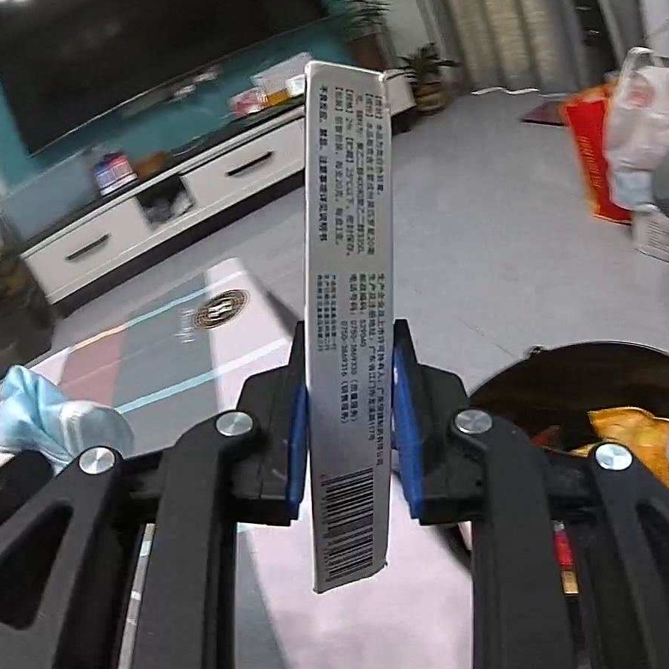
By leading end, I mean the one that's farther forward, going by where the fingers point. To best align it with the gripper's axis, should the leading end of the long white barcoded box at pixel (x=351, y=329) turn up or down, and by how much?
Turn it 71 deg down

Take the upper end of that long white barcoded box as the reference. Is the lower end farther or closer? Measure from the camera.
Farther

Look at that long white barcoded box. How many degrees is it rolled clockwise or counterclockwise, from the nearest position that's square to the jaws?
0 deg

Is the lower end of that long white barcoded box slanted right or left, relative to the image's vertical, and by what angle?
0 deg

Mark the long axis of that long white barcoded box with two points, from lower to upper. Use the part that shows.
(x=352, y=592) and (x=351, y=61)

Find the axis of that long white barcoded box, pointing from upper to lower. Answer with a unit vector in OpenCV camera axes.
[0.00, 0.99, 0.17]

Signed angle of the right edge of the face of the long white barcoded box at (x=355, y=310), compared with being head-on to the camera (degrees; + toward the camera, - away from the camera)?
-28

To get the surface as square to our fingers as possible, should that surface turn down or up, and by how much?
Turn it 19 deg down

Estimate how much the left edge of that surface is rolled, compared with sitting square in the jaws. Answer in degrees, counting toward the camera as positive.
28

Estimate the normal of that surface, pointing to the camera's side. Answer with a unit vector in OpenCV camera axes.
[0.43, 0.16, -0.89]

